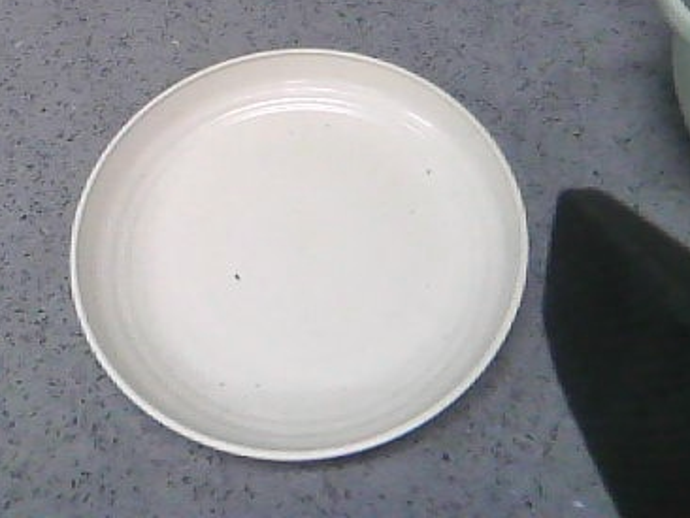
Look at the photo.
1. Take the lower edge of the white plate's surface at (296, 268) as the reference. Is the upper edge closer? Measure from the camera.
No.
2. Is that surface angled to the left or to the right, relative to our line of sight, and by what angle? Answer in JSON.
{"direction": "left", "degrees": 5}
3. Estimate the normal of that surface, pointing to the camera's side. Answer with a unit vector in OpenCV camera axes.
[-0.03, -0.46, -0.89]
